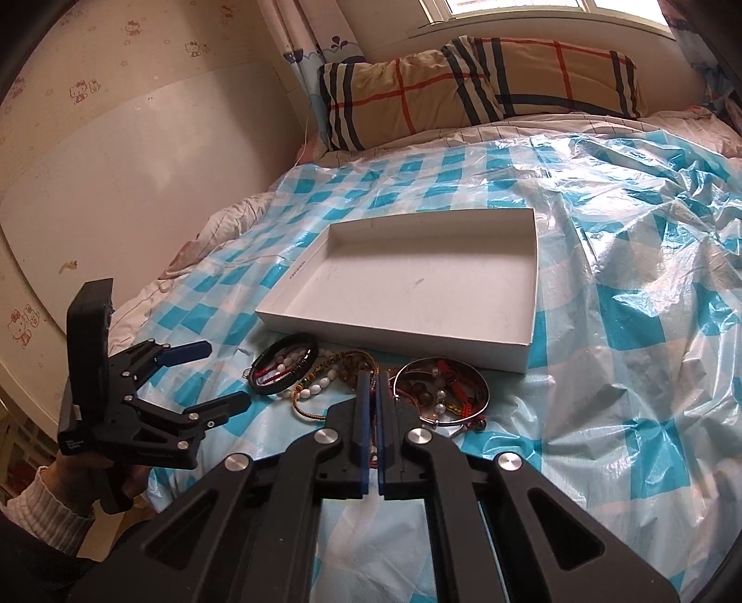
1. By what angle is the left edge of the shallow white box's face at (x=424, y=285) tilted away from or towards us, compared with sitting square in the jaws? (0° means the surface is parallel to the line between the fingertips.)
22° away
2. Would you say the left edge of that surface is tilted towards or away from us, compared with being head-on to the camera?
away
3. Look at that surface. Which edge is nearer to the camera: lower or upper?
lower
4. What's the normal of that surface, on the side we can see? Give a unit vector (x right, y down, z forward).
(-0.37, -0.68, -0.63)
